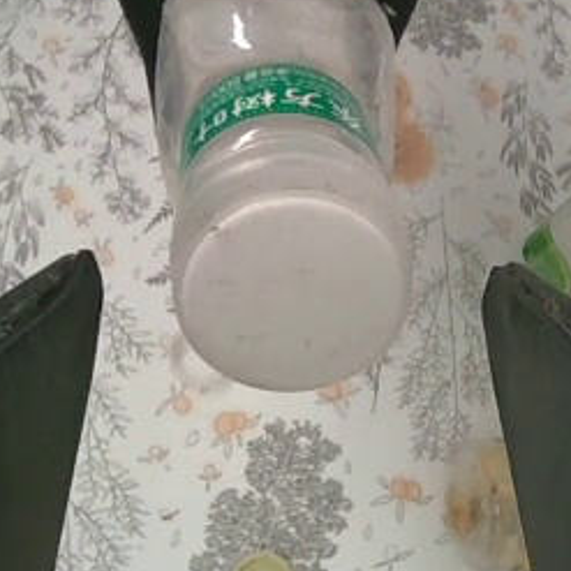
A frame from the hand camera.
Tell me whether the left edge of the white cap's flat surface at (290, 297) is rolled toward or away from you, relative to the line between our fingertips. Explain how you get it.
Normal (right, down, forward): [0.13, 0.51, -0.85]
Line between the fingertips: [1.00, 0.01, -0.02]
Result: toward me
